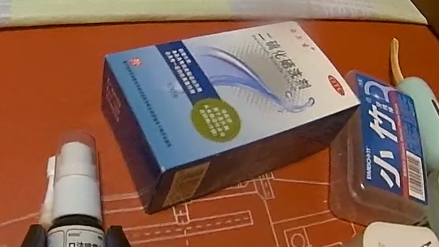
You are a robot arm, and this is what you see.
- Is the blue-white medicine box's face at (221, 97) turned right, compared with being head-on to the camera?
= Yep.
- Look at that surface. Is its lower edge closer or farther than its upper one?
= Closer.
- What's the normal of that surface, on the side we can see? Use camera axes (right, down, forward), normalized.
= x=0.29, y=-0.57, z=-0.77
